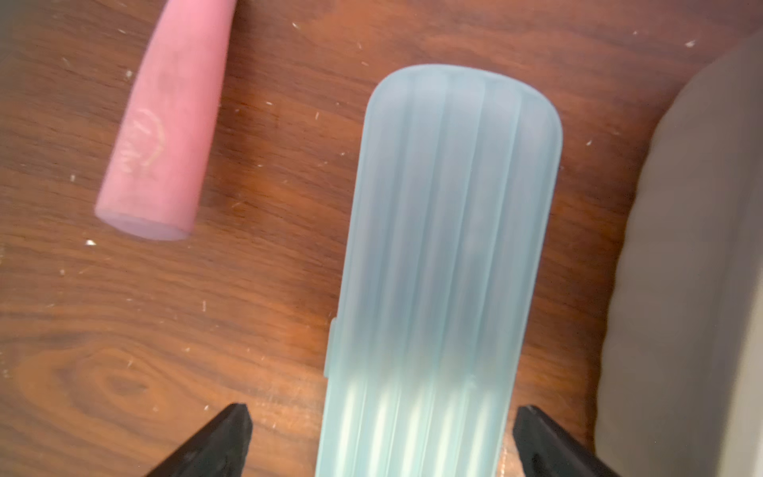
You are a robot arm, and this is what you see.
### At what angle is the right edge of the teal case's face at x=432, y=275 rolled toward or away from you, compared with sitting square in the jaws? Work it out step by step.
Normal (right, down, forward): x=0.00, y=0.01, z=-1.00
Line between the fingertips: x=1.00, y=0.00, z=0.00
Result: 0°

